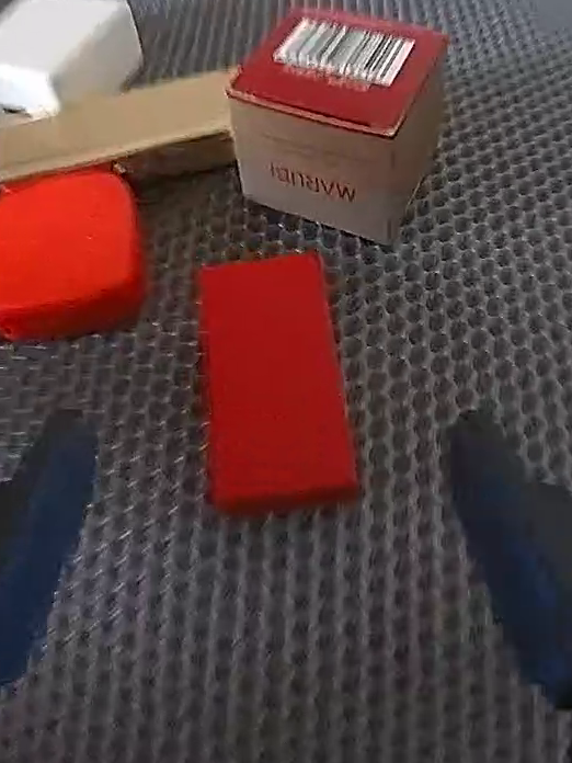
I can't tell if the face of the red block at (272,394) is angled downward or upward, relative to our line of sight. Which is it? Up.
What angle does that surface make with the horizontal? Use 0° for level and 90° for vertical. 2 degrees.
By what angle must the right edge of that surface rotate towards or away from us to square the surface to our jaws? Turn it 4 degrees away from us.
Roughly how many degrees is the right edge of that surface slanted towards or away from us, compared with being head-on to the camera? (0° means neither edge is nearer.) 3 degrees towards.
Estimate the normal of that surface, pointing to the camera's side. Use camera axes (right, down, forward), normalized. [-0.03, -0.40, -0.91]
